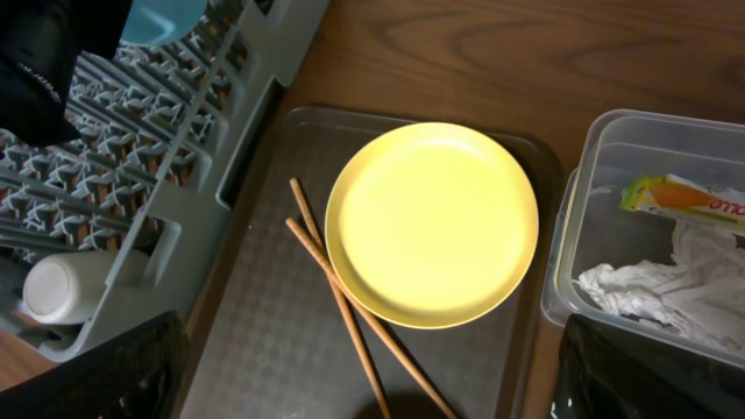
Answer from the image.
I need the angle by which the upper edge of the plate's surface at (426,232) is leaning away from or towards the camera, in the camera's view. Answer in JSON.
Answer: {"direction": "away", "degrees": 12}
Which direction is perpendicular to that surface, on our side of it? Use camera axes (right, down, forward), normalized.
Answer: x=-0.25, y=-0.27, z=-0.93
